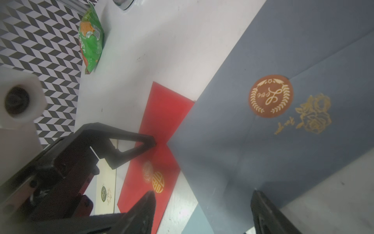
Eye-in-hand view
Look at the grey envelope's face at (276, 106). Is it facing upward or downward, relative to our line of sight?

Upward.

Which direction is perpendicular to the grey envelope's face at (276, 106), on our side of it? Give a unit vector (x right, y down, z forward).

[-0.68, -0.12, -0.73]

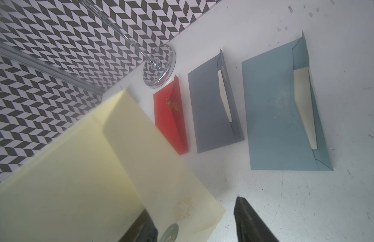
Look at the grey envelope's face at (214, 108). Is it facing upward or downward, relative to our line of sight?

Upward.

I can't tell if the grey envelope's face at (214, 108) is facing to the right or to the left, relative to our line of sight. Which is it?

To the left.

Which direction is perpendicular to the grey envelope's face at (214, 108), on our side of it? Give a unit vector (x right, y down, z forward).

[-0.60, -0.28, -0.75]

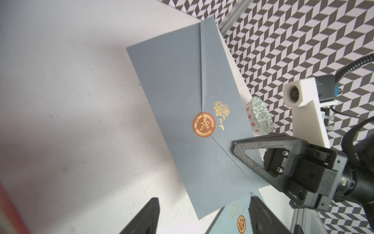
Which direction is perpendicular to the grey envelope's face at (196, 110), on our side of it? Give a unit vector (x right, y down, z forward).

[0.02, -0.01, -1.00]

